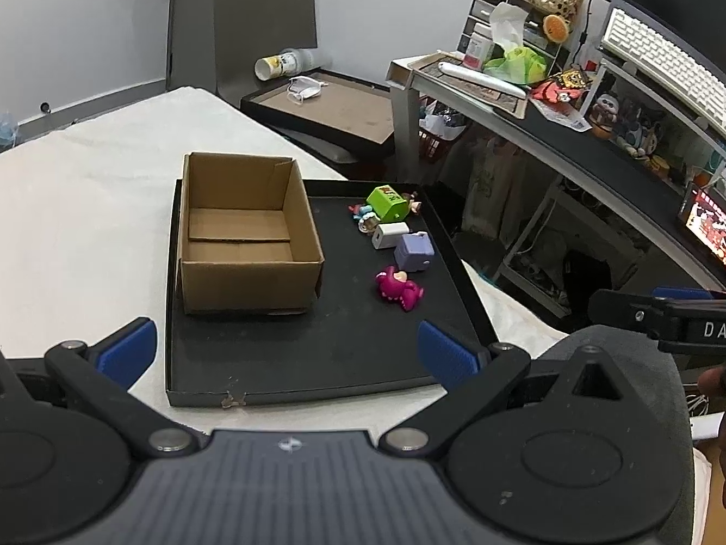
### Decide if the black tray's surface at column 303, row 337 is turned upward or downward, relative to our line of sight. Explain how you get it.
Normal (right, down, forward): [0.29, -0.64, -0.71]
Result: Up.

